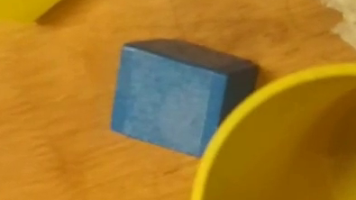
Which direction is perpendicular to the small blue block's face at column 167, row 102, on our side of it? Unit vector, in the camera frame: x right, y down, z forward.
x=-0.43, y=0.13, z=-0.89
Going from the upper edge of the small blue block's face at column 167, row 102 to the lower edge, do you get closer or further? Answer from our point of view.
Further.
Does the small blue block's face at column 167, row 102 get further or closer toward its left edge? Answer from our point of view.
Further.
